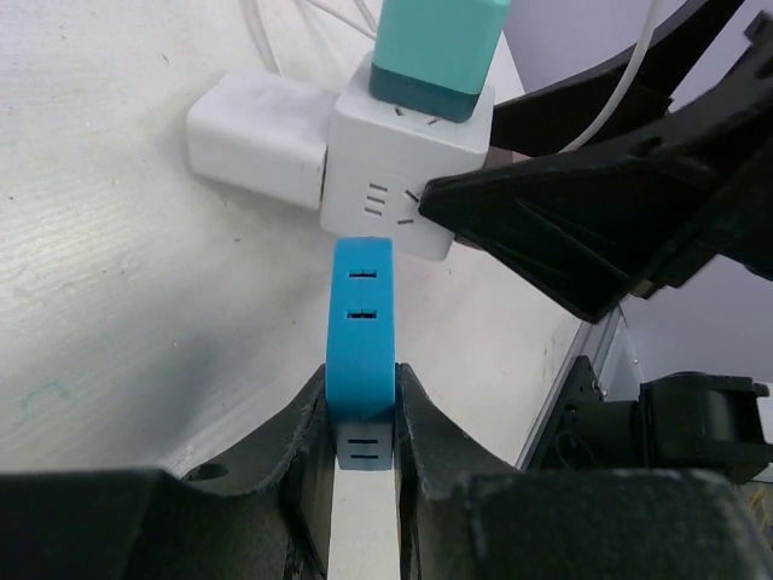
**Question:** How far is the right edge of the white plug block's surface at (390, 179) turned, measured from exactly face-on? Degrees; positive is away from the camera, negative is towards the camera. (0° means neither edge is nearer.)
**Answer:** -12

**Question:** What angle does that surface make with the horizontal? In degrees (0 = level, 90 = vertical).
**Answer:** 80 deg

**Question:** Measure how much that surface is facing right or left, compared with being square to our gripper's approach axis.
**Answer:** 11 deg left

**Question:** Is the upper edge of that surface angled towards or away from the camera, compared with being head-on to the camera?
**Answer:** Towards

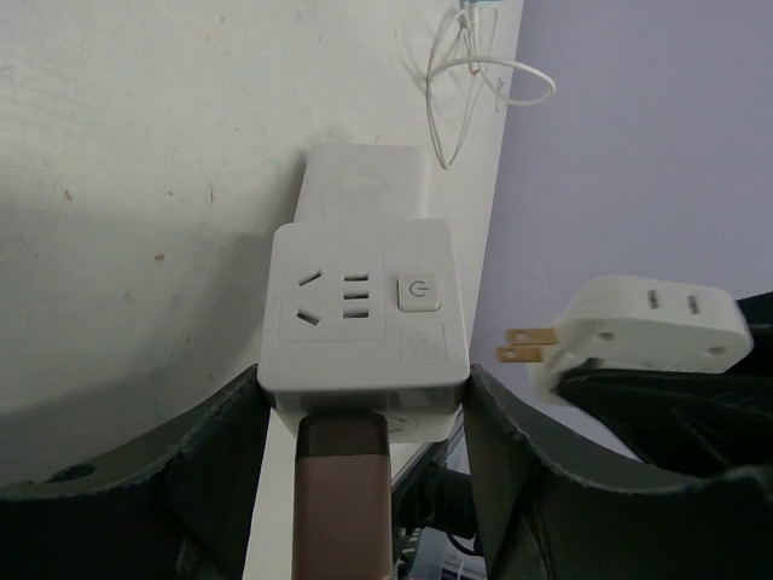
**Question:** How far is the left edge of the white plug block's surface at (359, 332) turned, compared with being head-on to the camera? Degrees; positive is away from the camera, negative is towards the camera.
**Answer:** 5

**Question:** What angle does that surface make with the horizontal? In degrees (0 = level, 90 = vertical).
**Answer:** 79 deg

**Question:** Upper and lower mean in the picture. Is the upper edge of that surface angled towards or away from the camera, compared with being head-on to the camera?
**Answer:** Away

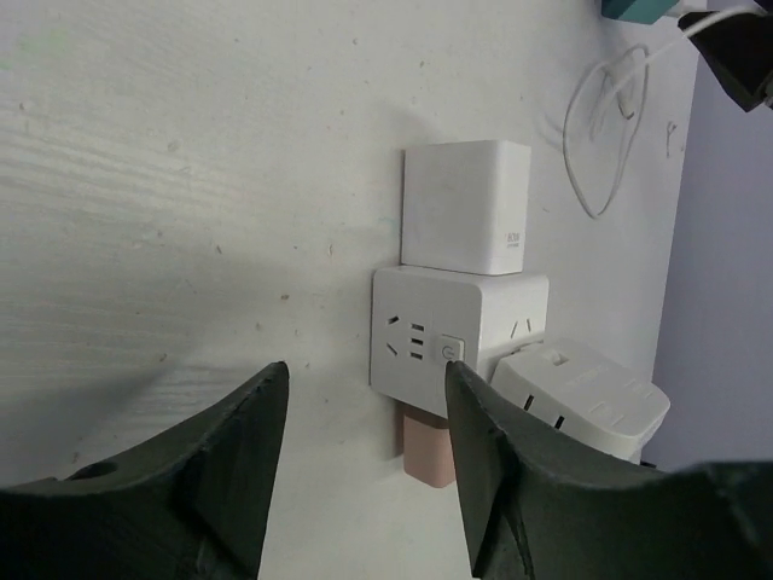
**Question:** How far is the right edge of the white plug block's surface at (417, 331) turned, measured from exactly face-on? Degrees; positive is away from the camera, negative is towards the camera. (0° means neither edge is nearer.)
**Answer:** -40

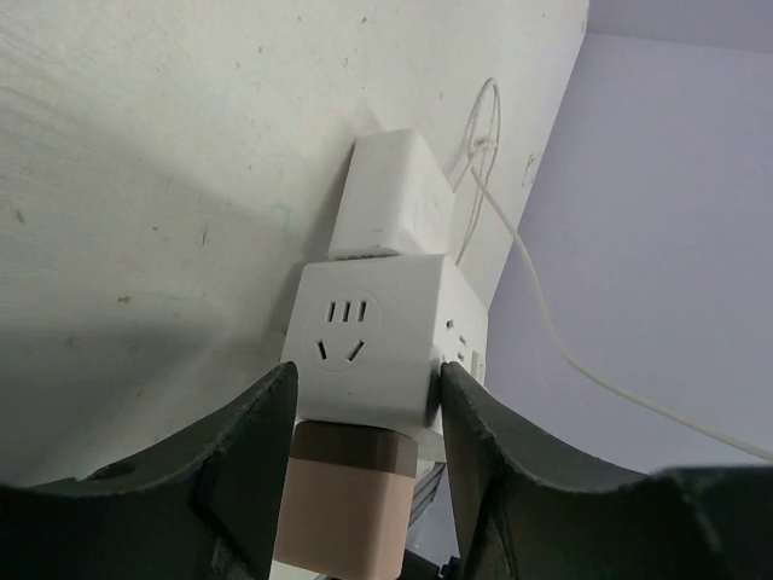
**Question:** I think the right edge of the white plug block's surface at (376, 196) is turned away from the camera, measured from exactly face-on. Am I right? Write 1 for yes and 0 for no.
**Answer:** 0

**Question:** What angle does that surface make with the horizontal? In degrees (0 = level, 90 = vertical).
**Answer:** 76 deg

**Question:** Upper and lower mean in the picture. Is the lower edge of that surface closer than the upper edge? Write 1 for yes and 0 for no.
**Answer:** 1

